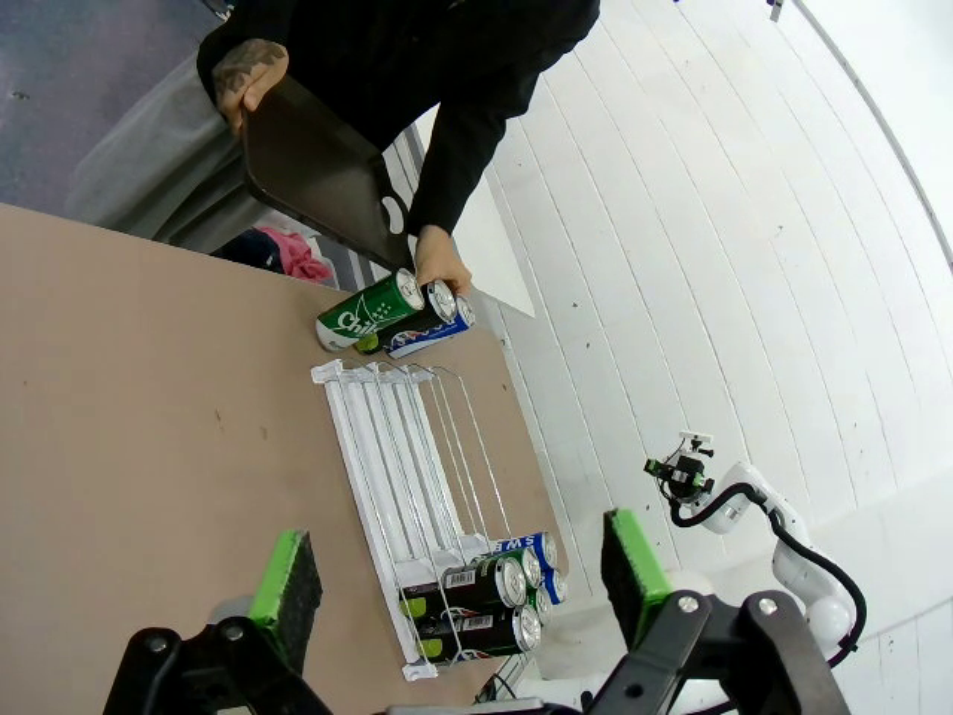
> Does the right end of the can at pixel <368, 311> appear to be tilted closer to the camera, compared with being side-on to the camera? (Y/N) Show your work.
Ends: right <418, 284>; left <318, 338>
Axis, left to right (right, down, forward): (0.86, -0.38, -0.34)
Result: Y
